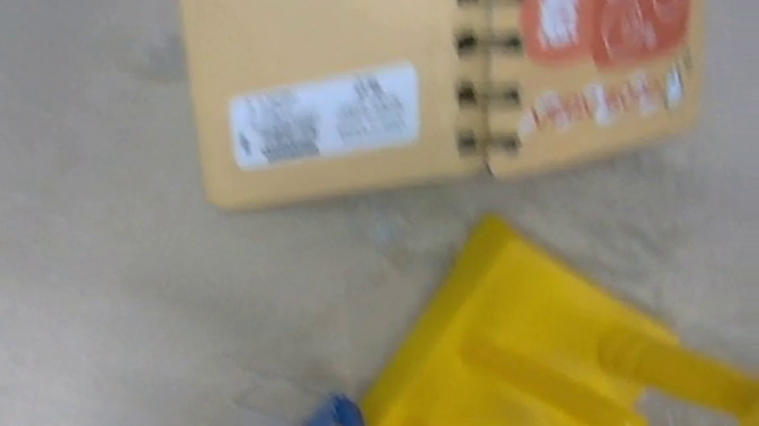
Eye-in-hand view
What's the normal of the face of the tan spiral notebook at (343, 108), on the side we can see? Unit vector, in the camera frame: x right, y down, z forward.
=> [0.02, 0.17, -0.99]
